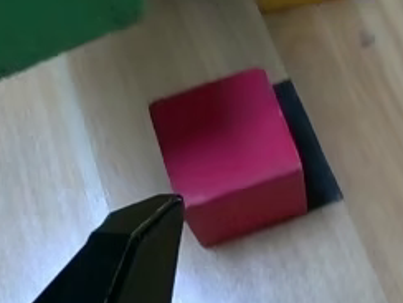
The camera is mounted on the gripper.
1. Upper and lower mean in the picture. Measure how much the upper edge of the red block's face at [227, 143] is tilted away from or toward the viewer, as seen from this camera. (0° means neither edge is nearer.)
Away by 25°
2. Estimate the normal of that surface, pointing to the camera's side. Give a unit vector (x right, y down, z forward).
(-0.19, -0.41, -0.89)
